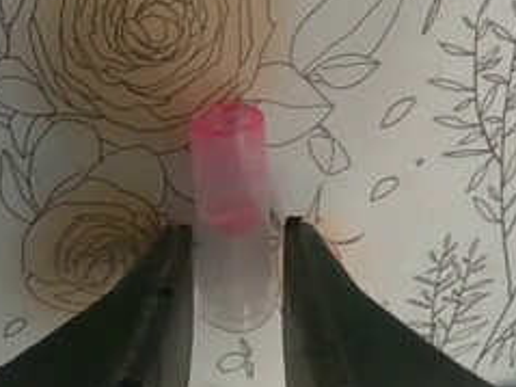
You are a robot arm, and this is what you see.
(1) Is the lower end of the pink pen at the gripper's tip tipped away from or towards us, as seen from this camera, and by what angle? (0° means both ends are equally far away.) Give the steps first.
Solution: Ends: lower column 237, row 330; upper column 226, row 104
Axis, upper to lower (right, down, forward): (0.03, 0.85, 0.53)
Result: 34 deg away
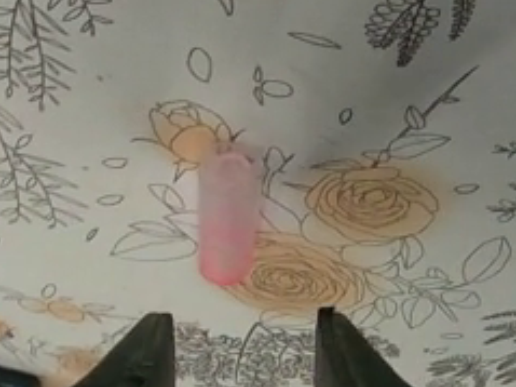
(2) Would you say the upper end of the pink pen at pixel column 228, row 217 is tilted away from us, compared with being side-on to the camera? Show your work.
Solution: Ends: upper column 232, row 150; lower column 225, row 284
Axis, lower to upper (right, down, forward): (0.06, -0.58, -0.81)
Result: No
